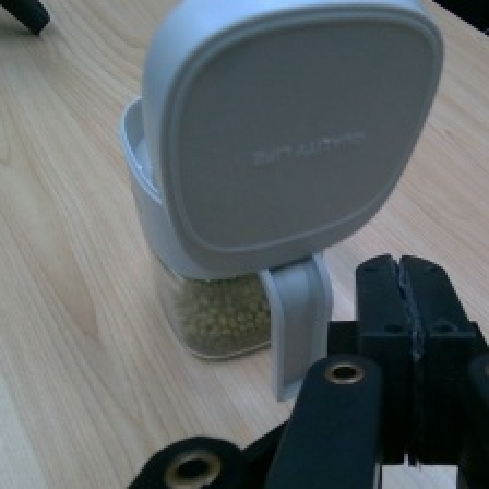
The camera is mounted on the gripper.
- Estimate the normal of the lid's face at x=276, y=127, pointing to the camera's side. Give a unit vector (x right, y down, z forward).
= (0.36, 0.74, -0.57)
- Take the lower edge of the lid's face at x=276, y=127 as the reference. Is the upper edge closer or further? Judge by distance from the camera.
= Closer
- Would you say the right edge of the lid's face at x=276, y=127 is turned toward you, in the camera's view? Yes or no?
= No
